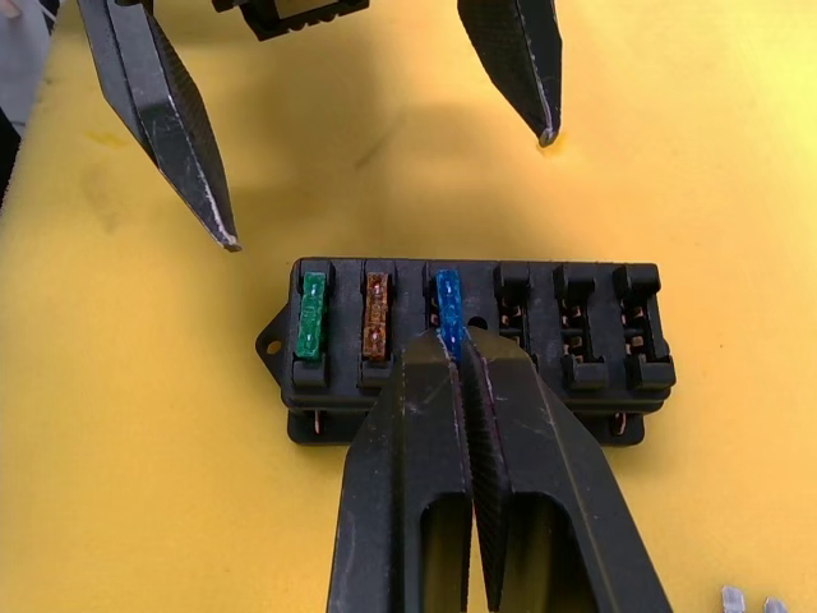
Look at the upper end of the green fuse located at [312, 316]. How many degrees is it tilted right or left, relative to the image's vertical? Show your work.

Ends: upper [316, 273]; lower [308, 360]
Result: right by 5 degrees

